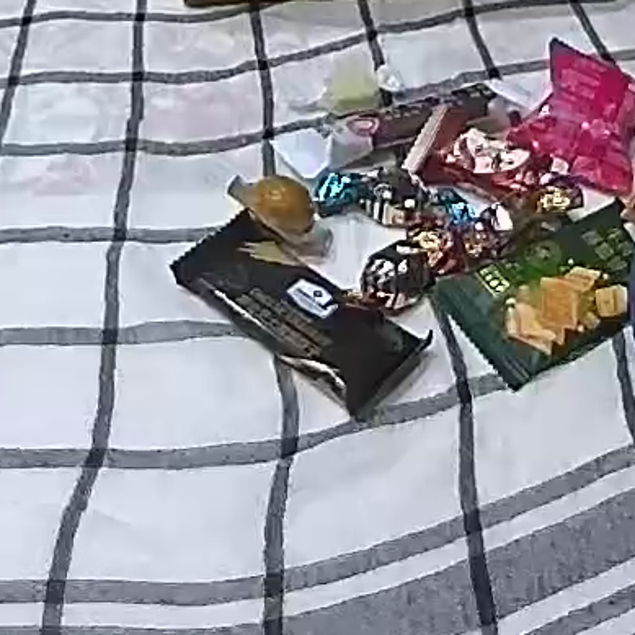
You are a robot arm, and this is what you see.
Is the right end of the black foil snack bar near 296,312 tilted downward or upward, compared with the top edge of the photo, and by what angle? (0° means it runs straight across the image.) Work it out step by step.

Ends: right 396,388; left 196,232
Result: Downward by 38°.

